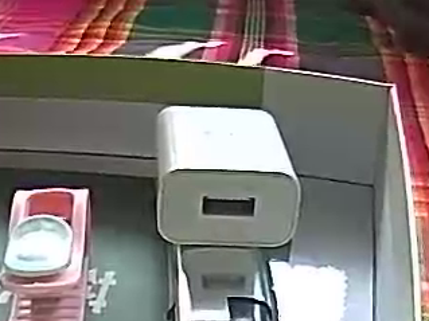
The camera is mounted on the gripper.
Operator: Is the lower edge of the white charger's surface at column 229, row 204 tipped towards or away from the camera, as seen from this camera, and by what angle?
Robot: away by 25°
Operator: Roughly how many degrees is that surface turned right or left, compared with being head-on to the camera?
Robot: right by 7°
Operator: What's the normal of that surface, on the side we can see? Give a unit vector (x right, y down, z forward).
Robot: (0.10, 0.37, -0.92)
